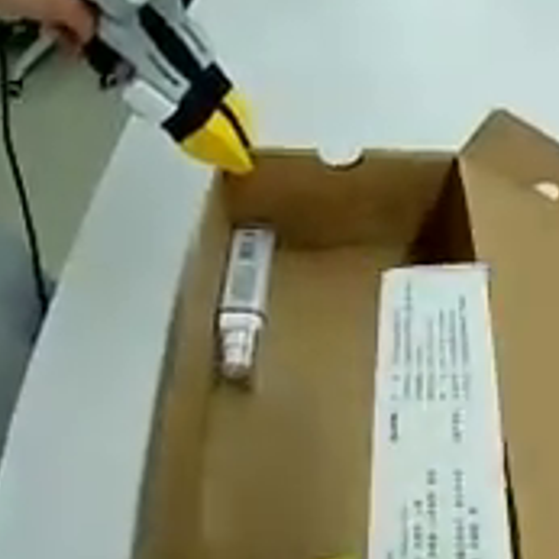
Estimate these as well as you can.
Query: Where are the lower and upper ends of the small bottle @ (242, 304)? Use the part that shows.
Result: (231, 383) and (255, 225)
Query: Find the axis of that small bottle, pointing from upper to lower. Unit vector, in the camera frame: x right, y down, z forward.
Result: x=-0.10, y=0.80, z=-0.59
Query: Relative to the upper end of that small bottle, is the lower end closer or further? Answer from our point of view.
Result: closer
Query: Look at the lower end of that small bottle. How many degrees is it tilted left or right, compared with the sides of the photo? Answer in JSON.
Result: {"direction": "left", "degrees": 9}
